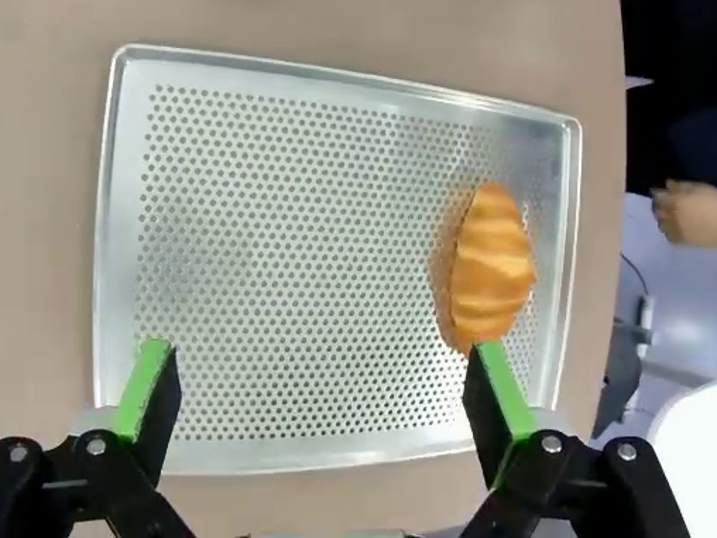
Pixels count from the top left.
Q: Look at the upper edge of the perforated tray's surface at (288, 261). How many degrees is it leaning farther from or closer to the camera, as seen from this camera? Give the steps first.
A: Normal (right, down, forward): [0.35, 0.13, -0.93]
Result: 7 degrees closer
